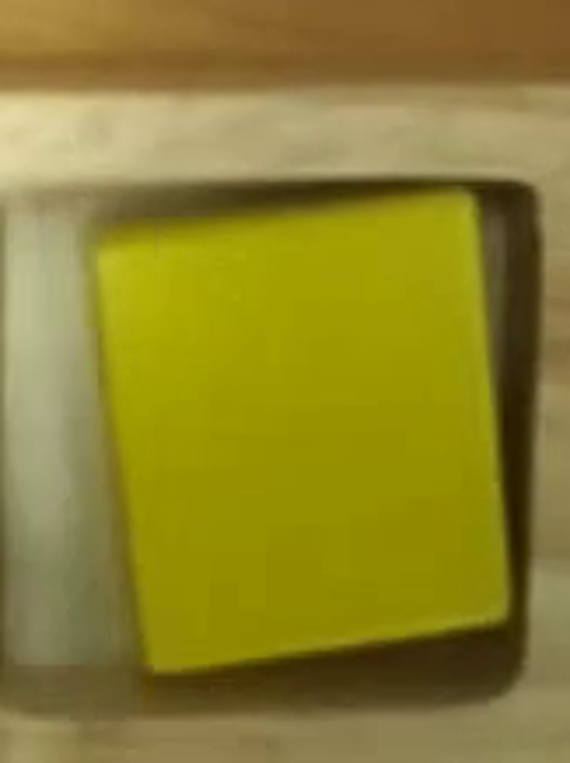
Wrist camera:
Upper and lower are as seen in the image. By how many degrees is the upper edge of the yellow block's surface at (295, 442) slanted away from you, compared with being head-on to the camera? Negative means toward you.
-15
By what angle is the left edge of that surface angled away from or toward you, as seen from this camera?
toward me by 5 degrees
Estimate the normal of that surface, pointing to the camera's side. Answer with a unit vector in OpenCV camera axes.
[0.08, 0.23, -0.97]
